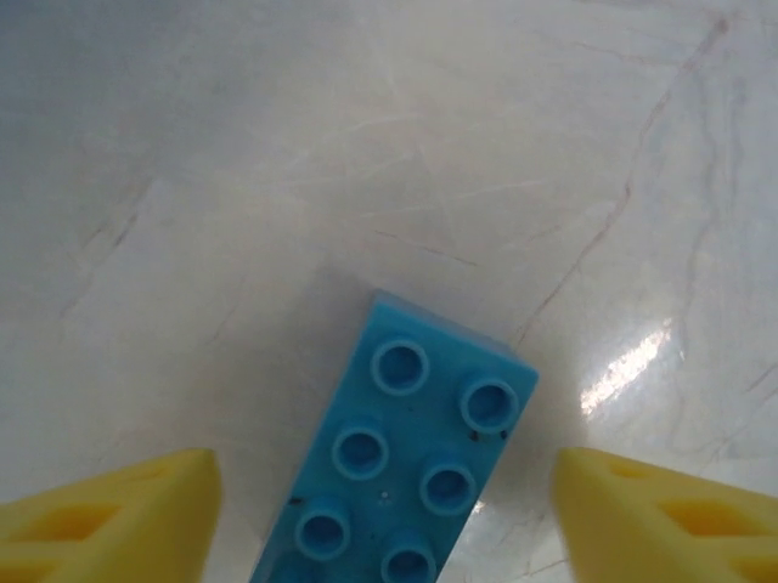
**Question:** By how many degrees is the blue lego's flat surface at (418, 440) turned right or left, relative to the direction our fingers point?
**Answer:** Right by 2 deg.

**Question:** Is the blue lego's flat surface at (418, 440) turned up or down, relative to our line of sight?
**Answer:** Down.

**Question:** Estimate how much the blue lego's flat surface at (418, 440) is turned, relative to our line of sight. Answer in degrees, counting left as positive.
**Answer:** -6

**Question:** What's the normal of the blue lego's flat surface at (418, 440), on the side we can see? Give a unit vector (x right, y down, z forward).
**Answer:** x=0.05, y=0.10, z=-0.99

